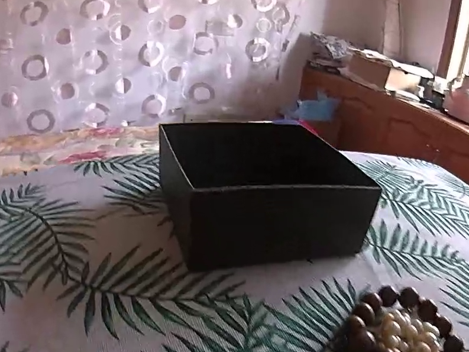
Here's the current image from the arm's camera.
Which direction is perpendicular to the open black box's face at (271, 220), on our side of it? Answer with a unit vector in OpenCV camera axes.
(0.30, 0.43, -0.85)
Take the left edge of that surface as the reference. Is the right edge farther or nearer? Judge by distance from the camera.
farther
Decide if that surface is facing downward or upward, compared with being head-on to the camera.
downward
